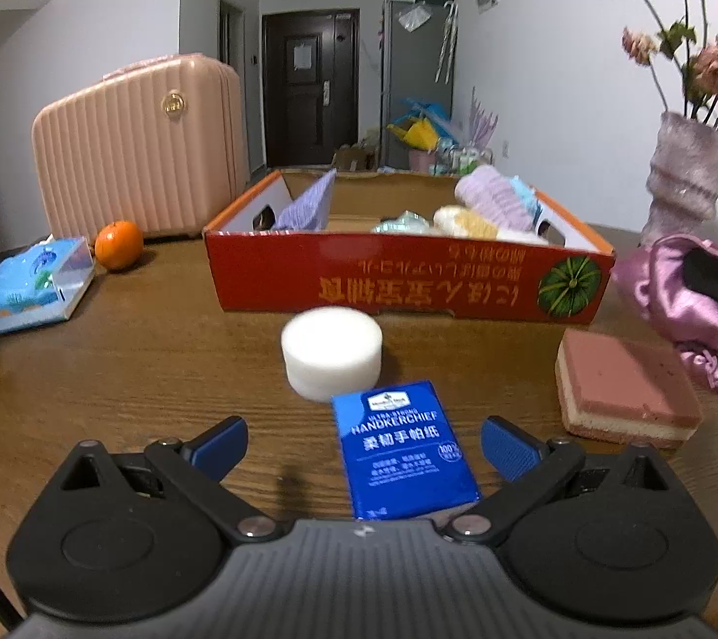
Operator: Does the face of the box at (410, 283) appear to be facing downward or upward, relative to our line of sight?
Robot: down
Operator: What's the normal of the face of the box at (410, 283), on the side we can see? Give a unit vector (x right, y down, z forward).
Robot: x=-0.05, y=0.60, z=-0.80
